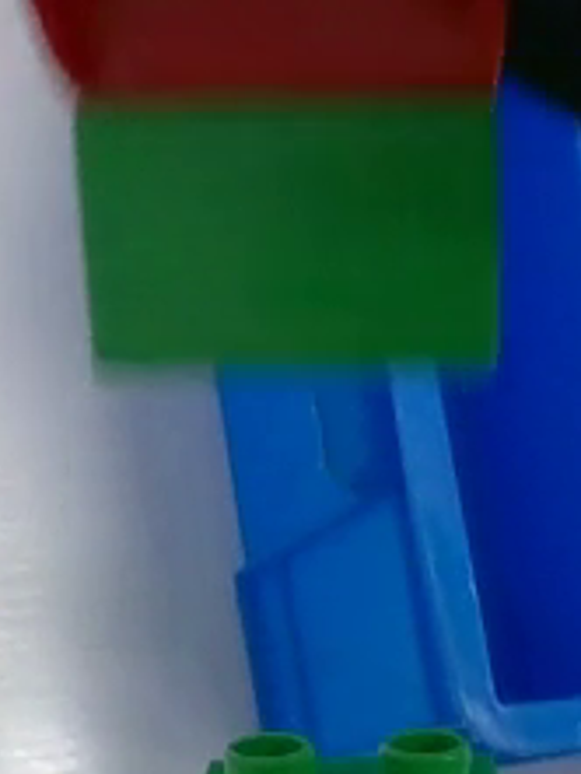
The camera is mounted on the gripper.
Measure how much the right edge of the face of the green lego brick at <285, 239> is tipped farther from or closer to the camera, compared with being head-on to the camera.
closer to the camera by 10 degrees

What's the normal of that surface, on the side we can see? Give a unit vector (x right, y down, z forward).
x=-0.17, y=0.16, z=-0.97

